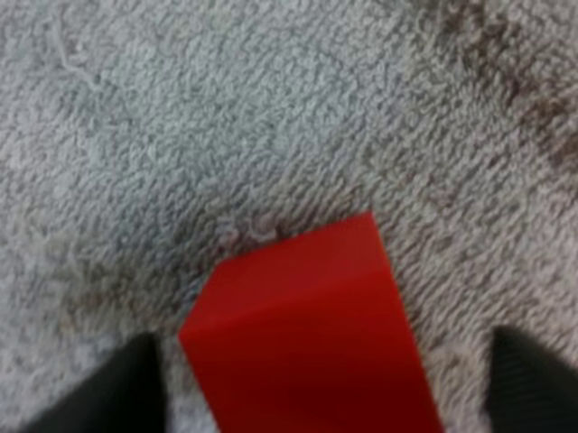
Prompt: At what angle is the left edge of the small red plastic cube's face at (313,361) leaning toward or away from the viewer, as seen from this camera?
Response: away by 1°

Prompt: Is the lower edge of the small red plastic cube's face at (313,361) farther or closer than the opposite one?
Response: farther

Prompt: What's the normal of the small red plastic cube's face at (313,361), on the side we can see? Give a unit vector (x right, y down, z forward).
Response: [-0.06, 0.26, -0.96]

